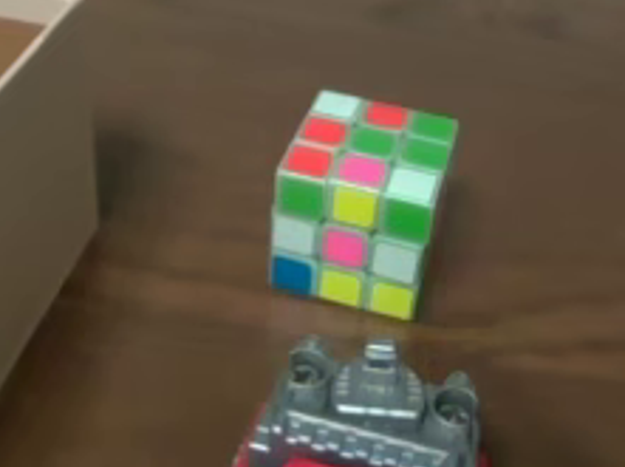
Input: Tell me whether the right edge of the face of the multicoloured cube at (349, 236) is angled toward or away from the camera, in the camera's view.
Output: toward the camera
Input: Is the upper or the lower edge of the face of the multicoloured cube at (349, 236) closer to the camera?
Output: the upper edge
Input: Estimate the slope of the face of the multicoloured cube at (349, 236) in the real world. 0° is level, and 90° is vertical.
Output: 89°
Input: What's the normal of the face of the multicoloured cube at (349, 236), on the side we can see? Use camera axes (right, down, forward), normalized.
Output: (-0.29, 0.63, -0.72)
